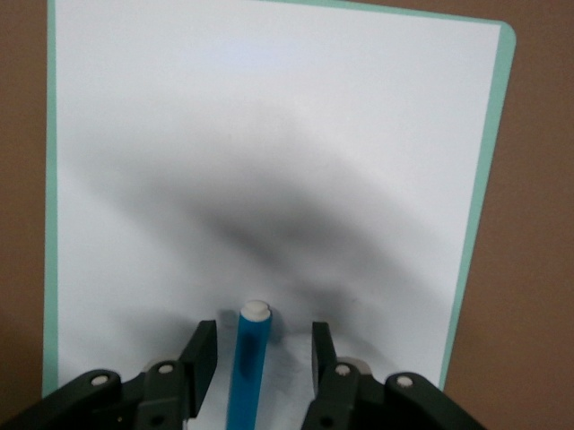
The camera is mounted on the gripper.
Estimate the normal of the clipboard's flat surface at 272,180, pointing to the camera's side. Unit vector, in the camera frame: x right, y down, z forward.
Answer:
x=-0.02, y=0.14, z=-0.99
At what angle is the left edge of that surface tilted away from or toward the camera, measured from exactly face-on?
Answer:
Away by 3°
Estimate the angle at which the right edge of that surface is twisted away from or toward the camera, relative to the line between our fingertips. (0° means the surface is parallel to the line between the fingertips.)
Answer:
Toward by 1°
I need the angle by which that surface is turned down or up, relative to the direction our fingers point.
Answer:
Down by 1°
